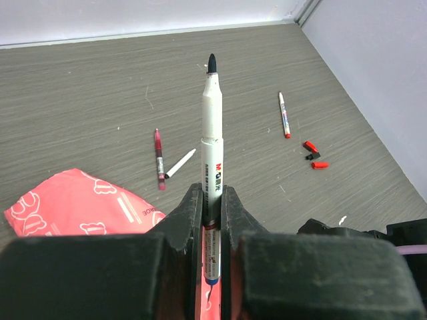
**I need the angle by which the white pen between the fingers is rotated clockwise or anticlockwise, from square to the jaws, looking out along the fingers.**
0 degrees.

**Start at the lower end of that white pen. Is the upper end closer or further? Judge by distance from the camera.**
Closer.

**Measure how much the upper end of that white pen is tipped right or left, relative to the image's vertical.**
0 degrees.

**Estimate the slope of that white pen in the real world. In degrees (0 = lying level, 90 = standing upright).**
50 degrees.

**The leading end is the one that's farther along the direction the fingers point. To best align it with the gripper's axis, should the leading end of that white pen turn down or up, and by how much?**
Turn it 67 degrees down.

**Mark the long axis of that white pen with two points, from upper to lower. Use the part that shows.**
(213, 54) and (211, 286)

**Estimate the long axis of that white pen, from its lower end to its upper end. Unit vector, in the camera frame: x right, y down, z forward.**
(0.01, -0.89, -0.46)

